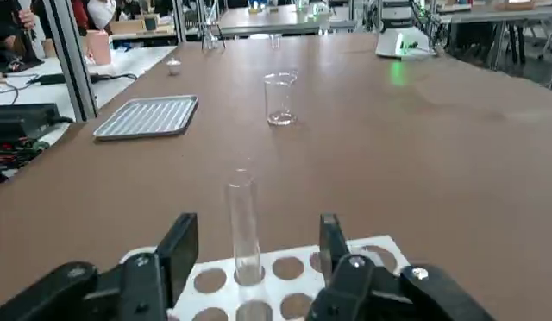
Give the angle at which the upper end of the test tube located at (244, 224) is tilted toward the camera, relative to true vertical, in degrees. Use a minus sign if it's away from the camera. -2
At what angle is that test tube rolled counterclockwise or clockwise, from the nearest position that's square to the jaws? 3 deg counterclockwise
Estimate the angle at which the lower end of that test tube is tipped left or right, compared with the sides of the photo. 7 deg right
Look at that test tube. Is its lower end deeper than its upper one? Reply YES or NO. YES
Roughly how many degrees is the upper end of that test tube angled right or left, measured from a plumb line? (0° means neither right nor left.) 0 deg
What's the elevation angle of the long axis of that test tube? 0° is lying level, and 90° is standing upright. 88 deg
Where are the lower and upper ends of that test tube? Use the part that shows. (251, 285) and (237, 169)
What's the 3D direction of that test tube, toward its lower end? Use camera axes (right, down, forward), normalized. (0.06, 0.89, 0.46)
